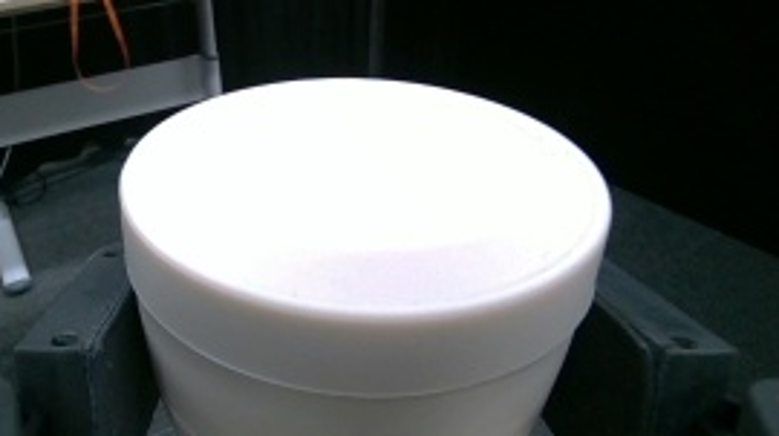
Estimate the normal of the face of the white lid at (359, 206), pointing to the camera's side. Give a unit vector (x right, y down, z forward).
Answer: x=0.10, y=-0.81, z=-0.58
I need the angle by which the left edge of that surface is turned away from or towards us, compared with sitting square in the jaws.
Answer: 0 degrees
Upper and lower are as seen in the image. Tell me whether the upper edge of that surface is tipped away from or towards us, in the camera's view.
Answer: away
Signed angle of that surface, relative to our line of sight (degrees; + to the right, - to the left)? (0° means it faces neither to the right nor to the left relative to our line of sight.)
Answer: 7
